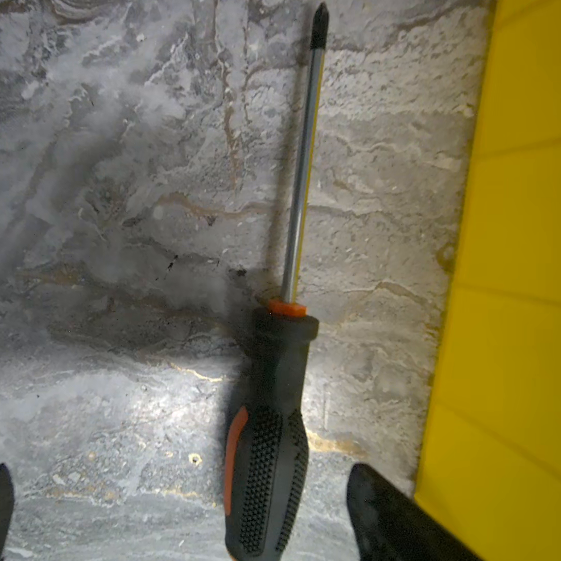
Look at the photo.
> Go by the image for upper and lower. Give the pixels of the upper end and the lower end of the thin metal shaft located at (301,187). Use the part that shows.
(318,47) and (287,302)
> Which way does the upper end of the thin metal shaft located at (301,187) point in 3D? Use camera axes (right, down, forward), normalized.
x=0.12, y=-0.99, z=-0.04
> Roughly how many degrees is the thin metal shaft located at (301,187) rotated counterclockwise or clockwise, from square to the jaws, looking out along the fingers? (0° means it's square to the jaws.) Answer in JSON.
{"direction": "clockwise", "degrees": 6}
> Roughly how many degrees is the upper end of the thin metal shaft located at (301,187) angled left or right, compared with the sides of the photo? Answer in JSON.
{"direction": "right", "degrees": 7}
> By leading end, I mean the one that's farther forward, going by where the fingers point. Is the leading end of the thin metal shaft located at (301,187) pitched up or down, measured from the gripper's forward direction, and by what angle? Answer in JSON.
{"direction": "up", "degrees": 70}
